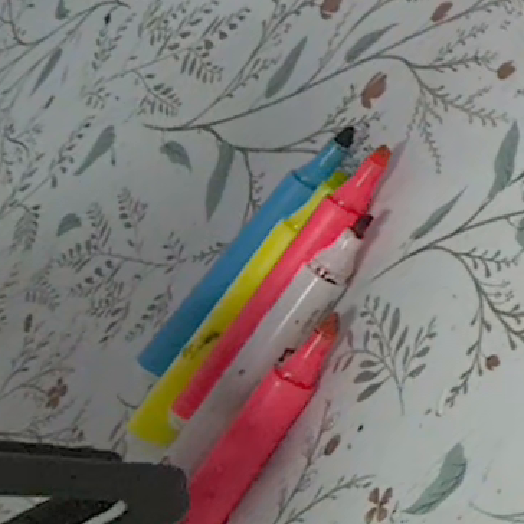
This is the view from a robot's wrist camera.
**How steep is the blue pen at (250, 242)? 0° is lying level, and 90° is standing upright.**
2 deg.

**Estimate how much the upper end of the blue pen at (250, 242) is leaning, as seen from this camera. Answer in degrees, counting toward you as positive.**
22

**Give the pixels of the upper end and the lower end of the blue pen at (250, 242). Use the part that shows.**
(352, 127) and (139, 369)

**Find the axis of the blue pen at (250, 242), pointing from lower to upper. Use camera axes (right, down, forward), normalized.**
[0.55, -0.74, -0.38]

